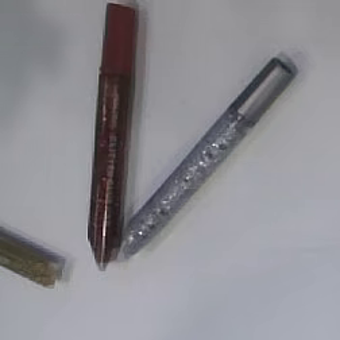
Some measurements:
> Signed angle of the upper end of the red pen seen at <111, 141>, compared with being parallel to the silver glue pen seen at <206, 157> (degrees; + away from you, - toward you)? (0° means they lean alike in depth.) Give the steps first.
Ends: upper <122, 5>; lower <101, 269>
Axis, lower to upper (right, down, forward): x=0.12, y=-0.99, z=-0.01
Other ends: upper <289, 62>; lower <122, 254>
Other axis, lower to upper: x=0.58, y=-0.71, z=-0.39
Result: 25
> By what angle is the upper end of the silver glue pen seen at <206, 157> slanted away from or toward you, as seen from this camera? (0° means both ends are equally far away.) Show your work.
Ends: upper <289, 62>; lower <122, 254>
Axis, lower to upper (right, down, forward): x=0.58, y=-0.71, z=-0.39
Result: 21° toward.
